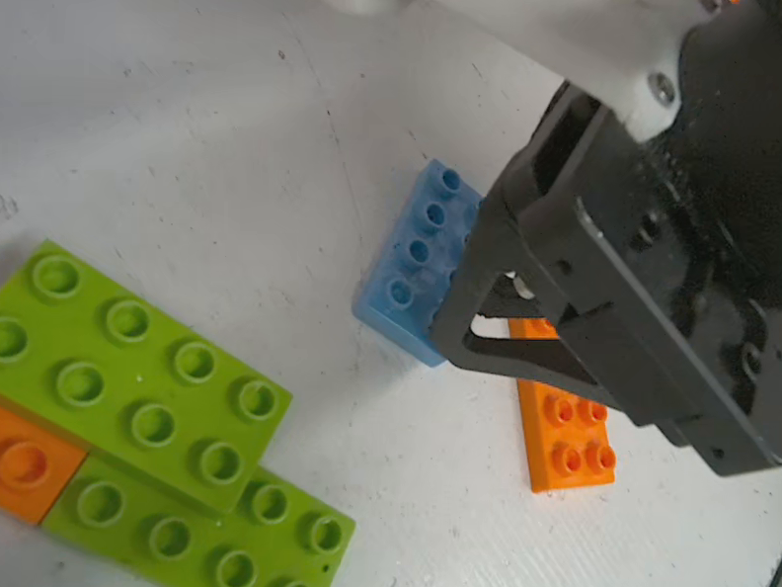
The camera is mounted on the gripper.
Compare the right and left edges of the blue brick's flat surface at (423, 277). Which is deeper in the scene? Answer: The right edge
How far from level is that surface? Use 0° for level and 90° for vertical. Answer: 3°
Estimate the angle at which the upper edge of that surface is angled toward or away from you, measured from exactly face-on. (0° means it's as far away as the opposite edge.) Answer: Away from me by 25°
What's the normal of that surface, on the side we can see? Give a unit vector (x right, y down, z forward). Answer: [0.41, -0.36, -0.84]
